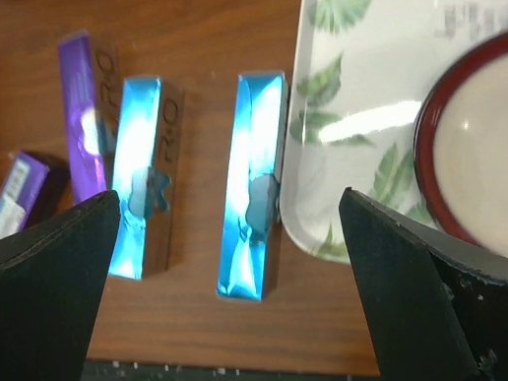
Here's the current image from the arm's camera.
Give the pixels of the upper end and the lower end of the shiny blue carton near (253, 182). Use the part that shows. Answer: (265, 70) and (240, 299)
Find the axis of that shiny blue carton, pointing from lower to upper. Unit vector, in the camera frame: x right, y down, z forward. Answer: (0.11, -0.99, 0.00)
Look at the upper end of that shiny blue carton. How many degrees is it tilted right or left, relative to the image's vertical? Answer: 6° right
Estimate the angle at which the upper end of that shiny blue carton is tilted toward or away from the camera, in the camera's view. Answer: 1° away
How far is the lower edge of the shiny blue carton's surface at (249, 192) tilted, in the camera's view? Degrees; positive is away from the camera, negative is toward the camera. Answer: -2
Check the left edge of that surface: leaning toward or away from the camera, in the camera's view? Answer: away
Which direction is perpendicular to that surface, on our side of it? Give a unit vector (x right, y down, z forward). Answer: (-0.25, -0.04, -0.97)
